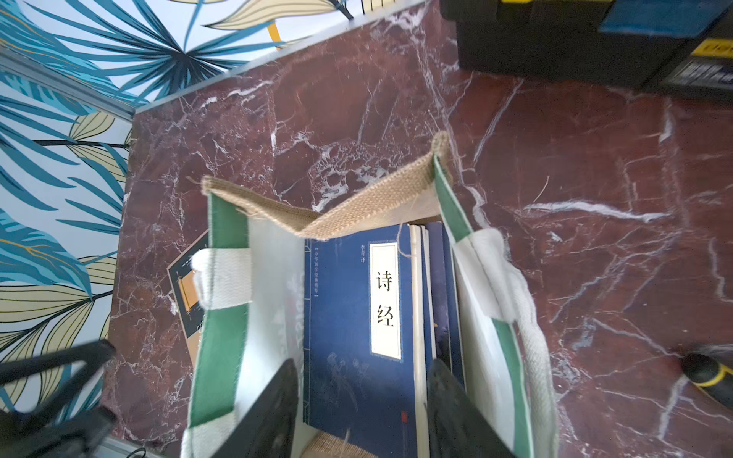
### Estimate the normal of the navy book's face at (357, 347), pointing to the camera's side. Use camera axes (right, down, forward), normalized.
[-0.50, -0.09, -0.86]

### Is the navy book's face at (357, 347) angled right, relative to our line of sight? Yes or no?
no

